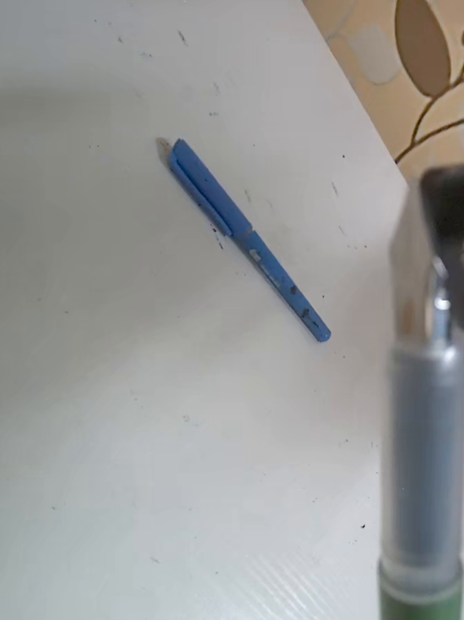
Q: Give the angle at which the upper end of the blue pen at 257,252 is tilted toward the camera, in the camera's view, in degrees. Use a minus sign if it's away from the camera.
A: 1
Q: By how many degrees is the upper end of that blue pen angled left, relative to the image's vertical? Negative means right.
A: 40
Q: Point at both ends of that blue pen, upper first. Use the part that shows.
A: 170,146 and 328,338
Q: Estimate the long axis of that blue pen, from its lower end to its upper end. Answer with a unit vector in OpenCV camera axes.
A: [-0.68, -0.73, -0.06]
